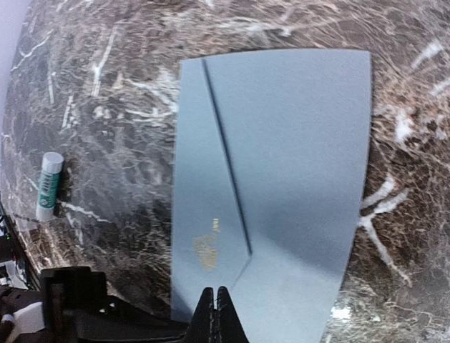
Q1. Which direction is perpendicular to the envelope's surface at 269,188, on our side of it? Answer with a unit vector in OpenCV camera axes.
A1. [-0.48, 0.05, -0.88]

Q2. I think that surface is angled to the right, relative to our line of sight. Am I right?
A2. no

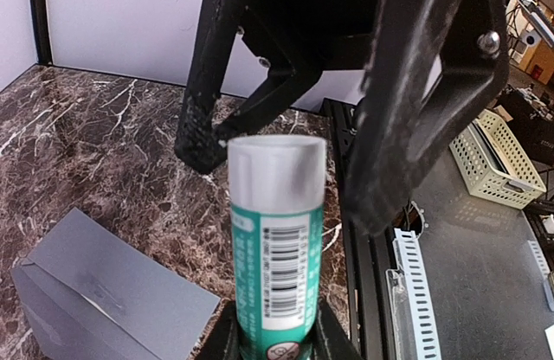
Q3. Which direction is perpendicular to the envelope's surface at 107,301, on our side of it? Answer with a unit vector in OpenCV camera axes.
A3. [0.22, -0.66, -0.72]

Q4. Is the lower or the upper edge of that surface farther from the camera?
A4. upper

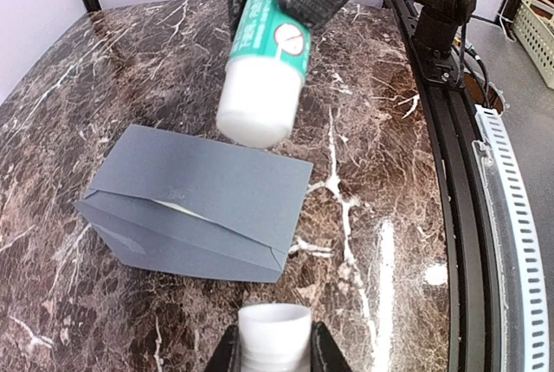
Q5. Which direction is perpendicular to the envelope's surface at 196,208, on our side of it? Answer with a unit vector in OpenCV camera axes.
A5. [-0.02, -0.49, -0.87]

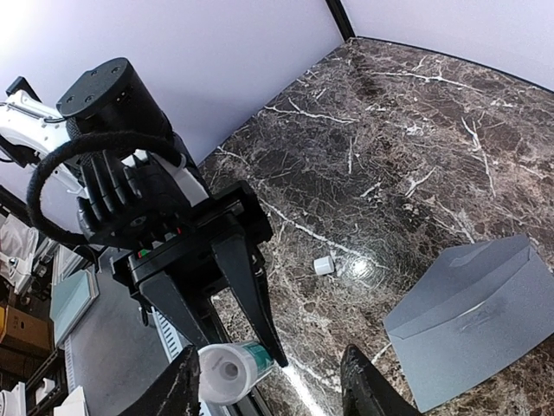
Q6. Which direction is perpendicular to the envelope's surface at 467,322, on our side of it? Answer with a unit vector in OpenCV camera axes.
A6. [-0.44, -0.53, -0.72]

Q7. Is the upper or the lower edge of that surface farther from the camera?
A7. upper

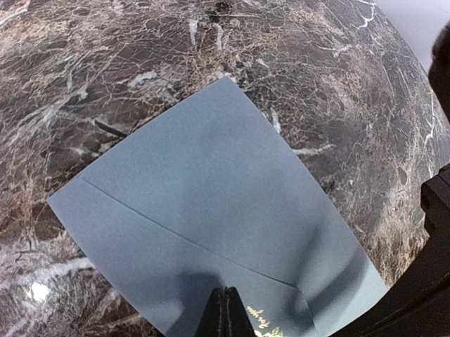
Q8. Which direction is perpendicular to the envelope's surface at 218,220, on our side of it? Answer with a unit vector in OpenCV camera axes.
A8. [0.35, -0.25, -0.90]

